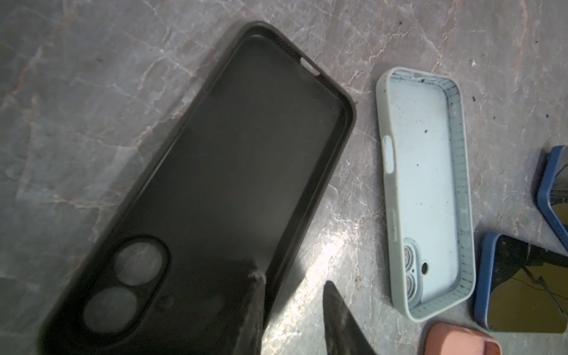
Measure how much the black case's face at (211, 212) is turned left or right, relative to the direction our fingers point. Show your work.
Normal (right, down, forward): x=0.32, y=-0.03, z=-0.95
Fingers: x=0.02, y=-0.46, z=0.89
Result: Right by 22°
